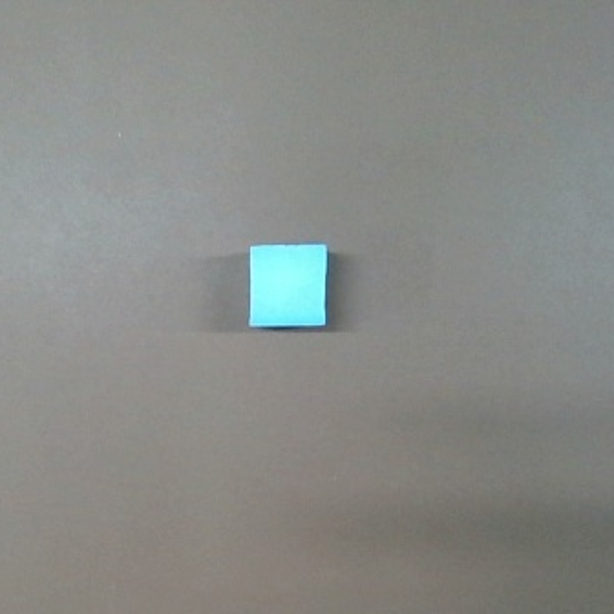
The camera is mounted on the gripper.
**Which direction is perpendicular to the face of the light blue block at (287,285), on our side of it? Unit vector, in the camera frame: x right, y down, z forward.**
[0.08, -0.01, -1.00]

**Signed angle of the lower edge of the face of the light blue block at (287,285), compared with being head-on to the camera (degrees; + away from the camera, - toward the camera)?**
-2

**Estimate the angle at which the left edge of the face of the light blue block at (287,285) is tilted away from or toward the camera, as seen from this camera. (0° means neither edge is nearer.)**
3° toward

